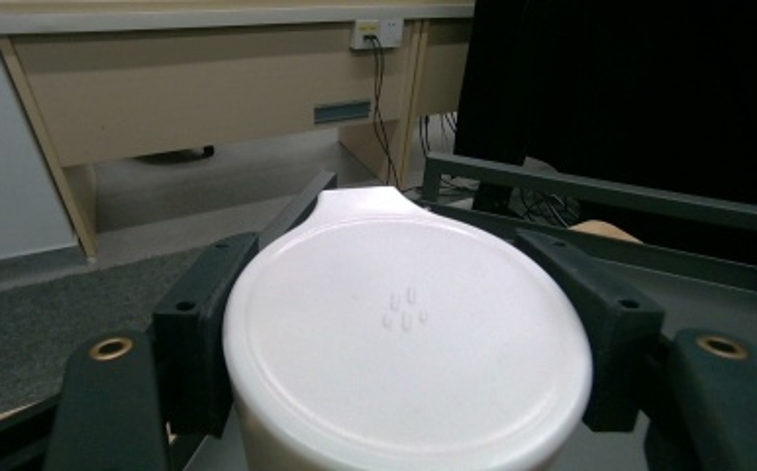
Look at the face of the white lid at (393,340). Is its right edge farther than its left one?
yes
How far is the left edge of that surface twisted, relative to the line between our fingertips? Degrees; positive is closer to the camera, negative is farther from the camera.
2
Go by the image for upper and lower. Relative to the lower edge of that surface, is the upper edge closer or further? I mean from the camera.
further
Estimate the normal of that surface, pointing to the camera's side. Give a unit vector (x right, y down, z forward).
(0.08, -0.78, -0.62)
